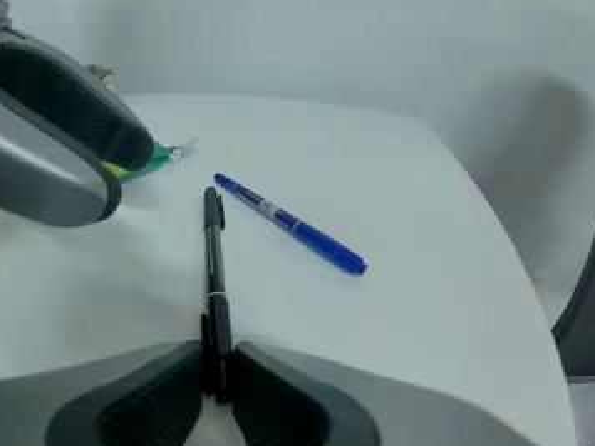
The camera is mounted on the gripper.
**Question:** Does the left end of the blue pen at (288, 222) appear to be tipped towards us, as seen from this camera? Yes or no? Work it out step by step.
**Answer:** Ends: left (214, 176); right (364, 273)
Axis, right to left (right, down, forward): x=-0.77, y=-0.49, z=0.40
Result: No

